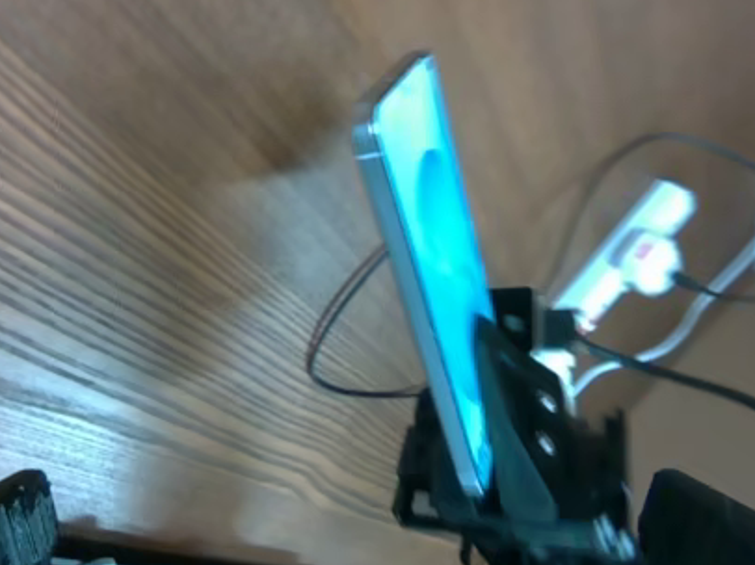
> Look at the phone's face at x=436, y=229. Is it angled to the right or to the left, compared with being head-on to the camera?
to the right
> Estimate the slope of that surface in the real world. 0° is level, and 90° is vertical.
39 deg
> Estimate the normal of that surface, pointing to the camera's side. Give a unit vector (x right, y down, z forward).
x=0.90, y=-0.03, z=-0.43
